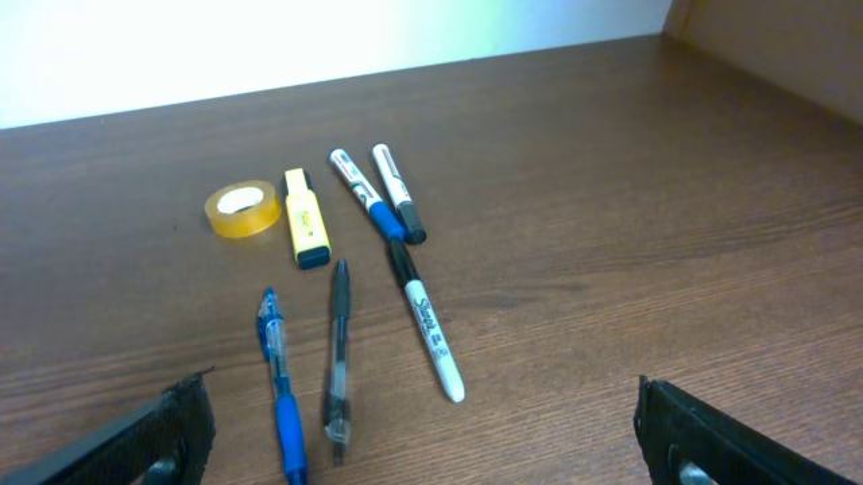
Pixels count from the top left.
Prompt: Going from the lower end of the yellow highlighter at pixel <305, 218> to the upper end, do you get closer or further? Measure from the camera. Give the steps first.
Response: Ends: upper <294, 169>; lower <315, 267>
Axis, lower to upper (right, down, forward): (-0.33, -0.66, 0.67)
Result: further

